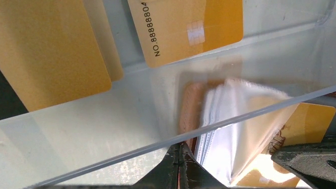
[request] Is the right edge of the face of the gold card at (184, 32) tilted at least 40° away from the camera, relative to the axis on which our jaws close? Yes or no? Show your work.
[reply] Normal (right, down, forward): [0.26, 0.43, -0.87]
Line between the fingertips: [1.00, -0.01, -0.07]
Result: No.
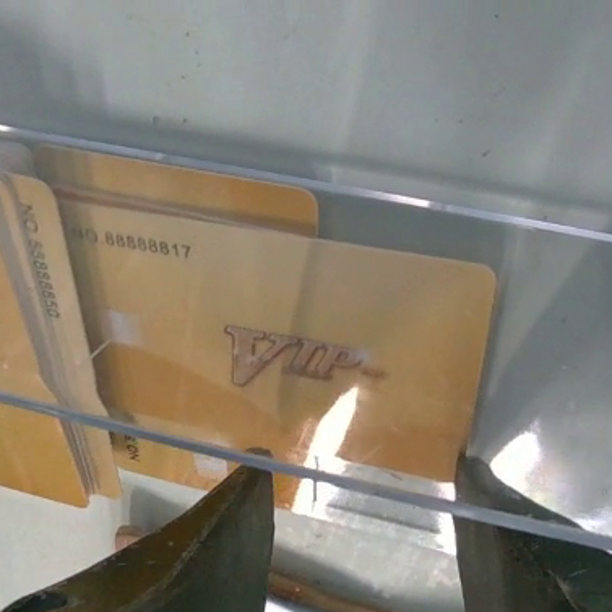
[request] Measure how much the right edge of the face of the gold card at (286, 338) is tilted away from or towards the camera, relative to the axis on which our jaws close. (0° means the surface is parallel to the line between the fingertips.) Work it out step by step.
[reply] Normal (right, down, forward): [-0.26, 0.44, -0.86]
Line between the fingertips: [1.00, 0.00, -0.08]
Result: 11° towards.
